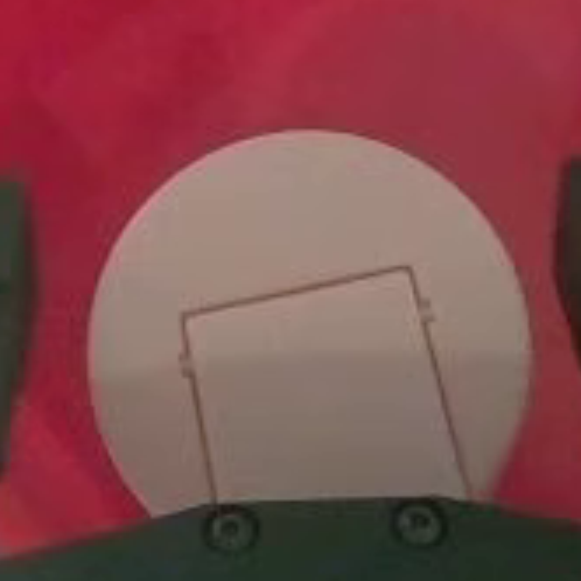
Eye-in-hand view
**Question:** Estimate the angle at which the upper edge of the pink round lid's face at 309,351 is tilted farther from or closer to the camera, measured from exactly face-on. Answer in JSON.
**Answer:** {"direction": "farther", "degrees": 9}

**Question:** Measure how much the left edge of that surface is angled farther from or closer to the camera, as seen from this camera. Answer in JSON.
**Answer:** {"direction": "farther", "degrees": 4}

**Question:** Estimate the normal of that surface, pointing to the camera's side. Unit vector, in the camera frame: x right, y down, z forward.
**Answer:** [-0.08, -0.20, -0.98]

